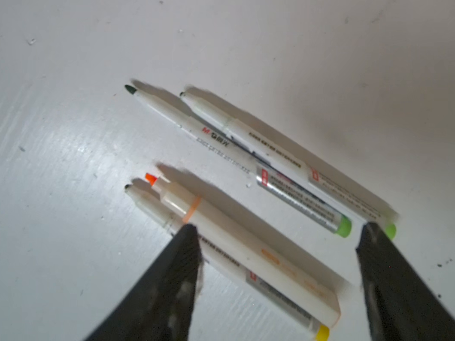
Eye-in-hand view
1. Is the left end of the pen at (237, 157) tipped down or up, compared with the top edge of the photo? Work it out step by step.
Ends: left (126, 83); right (350, 231)
Result: up
